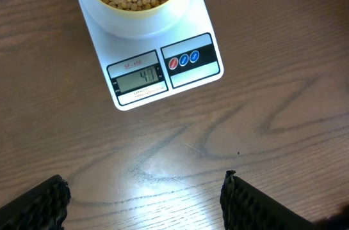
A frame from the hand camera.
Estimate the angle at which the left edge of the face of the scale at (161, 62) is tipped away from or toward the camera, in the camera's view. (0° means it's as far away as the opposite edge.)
toward the camera by 7°
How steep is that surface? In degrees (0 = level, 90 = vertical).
6°
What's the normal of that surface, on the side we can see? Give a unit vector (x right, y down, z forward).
[0.17, 0.12, -0.98]
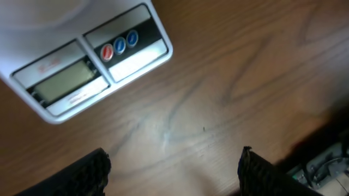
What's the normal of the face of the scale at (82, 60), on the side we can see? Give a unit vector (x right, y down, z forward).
[0.28, 0.32, -0.90]
